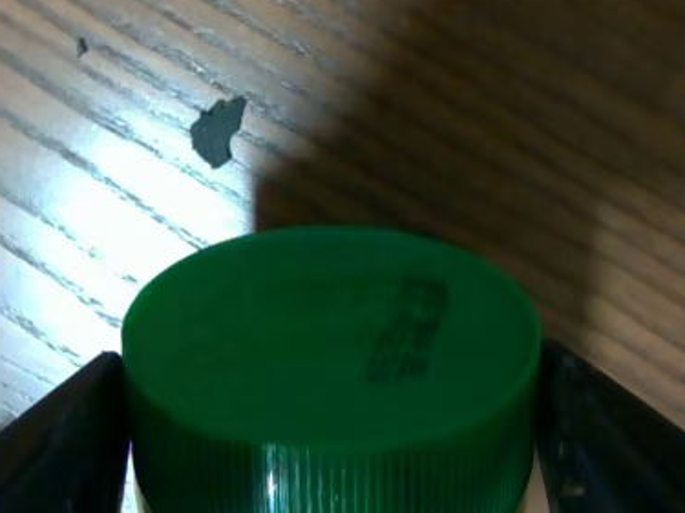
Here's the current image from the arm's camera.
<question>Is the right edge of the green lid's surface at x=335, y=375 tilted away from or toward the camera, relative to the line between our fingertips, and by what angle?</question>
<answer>Toward by 1°</answer>
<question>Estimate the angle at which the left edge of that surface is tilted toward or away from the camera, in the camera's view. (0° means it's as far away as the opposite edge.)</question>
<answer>Toward by 1°</answer>
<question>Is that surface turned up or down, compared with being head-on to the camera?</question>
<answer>Up</answer>
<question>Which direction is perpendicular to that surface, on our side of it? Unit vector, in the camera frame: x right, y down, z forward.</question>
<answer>[0.01, -0.81, -0.59]</answer>
